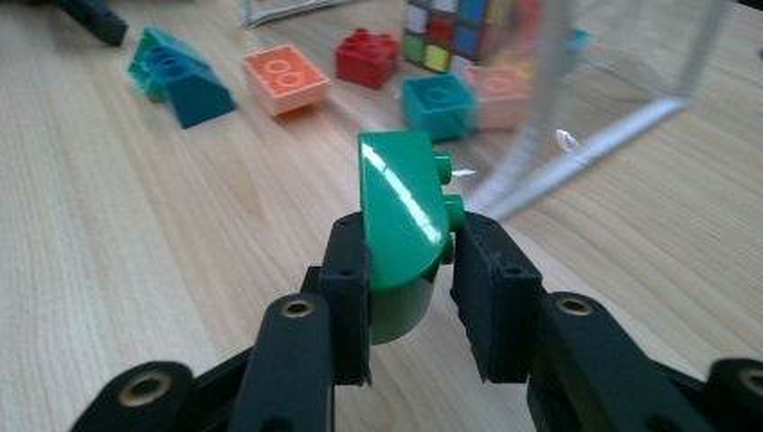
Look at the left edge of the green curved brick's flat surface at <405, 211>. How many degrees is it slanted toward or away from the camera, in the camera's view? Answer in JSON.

{"direction": "toward", "degrees": 3}

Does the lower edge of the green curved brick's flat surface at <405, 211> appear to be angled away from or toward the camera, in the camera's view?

toward

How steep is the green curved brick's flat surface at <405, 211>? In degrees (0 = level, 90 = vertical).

9 degrees

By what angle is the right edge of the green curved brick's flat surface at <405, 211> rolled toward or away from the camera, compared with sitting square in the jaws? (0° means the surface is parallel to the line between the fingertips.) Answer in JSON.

{"direction": "toward", "degrees": 1}

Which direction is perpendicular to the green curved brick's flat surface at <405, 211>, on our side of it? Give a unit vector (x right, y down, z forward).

(0.00, -0.51, -0.86)

